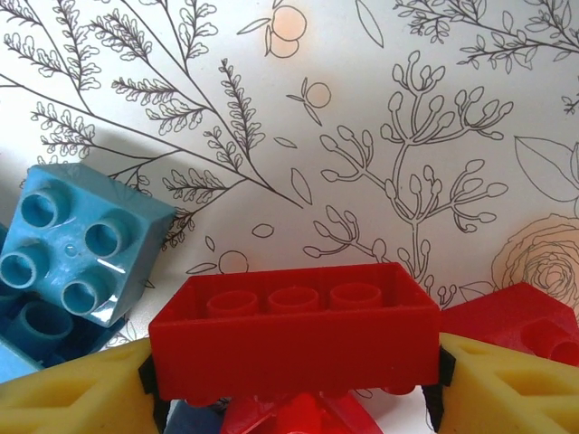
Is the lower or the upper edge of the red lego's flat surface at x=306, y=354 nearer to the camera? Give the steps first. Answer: Normal (right, down, forward): [0.00, 0.19, -0.98]
Result: upper
